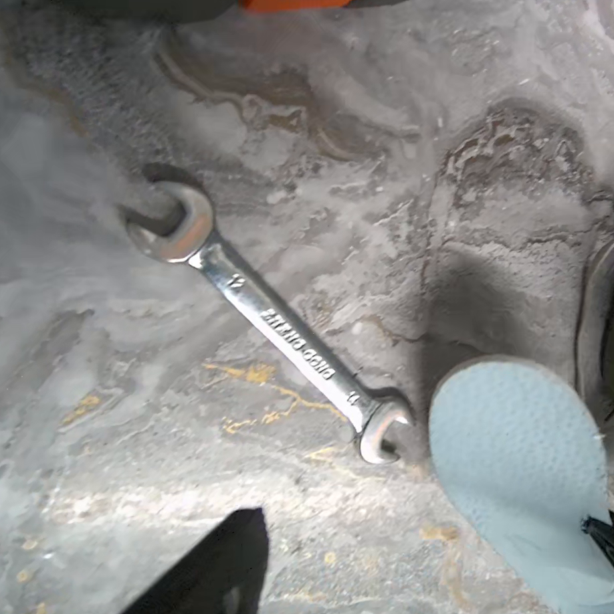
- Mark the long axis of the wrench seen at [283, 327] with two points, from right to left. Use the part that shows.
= [406, 448] and [139, 185]
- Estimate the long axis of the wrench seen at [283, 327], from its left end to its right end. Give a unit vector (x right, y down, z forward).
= (0.65, 0.68, 0.34)
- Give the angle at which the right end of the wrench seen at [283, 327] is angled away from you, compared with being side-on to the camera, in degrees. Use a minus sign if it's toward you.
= 22
